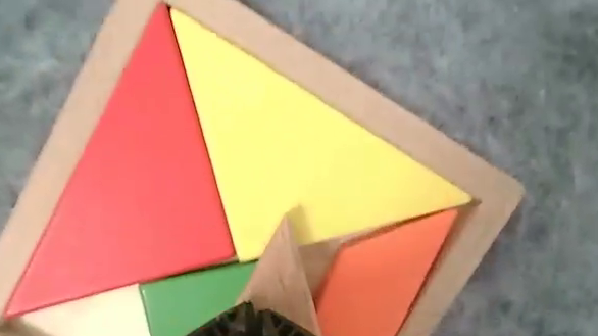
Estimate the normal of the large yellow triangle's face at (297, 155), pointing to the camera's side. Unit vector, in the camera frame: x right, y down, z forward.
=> [0.06, 0.01, -1.00]
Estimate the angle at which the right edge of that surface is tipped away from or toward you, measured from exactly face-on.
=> 3 degrees away from me.
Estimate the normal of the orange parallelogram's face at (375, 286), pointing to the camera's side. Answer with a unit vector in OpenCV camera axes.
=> [0.05, 0.02, -1.00]
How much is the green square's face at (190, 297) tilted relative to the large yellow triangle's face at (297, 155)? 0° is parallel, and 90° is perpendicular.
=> 1 degree.
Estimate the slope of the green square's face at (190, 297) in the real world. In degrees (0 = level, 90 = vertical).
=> 1 degree.
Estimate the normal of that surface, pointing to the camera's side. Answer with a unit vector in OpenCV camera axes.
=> [0.05, 0.02, -1.00]
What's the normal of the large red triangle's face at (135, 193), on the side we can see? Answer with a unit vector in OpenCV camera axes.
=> [0.05, 0.02, -1.00]
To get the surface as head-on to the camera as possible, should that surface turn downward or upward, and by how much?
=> Turn it 5 degrees upward.
